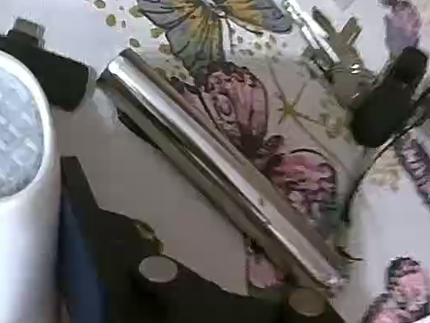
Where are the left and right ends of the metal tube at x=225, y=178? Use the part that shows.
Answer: x=106, y=67 and x=337, y=291
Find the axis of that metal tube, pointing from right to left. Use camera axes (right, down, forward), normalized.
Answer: x=-0.72, y=-0.67, z=-0.16
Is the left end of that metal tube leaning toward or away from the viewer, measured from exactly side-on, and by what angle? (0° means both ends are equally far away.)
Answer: Toward by 13°
